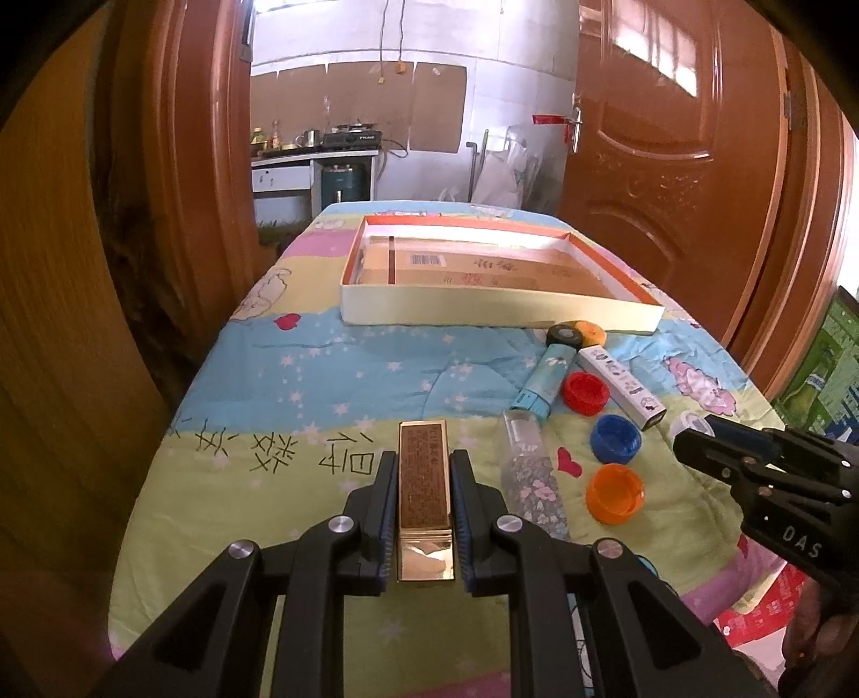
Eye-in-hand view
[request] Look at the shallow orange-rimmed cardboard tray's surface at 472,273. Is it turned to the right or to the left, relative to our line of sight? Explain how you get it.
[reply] Normal (right, down, forward): [0.08, -0.81, -0.58]
Result: Right.
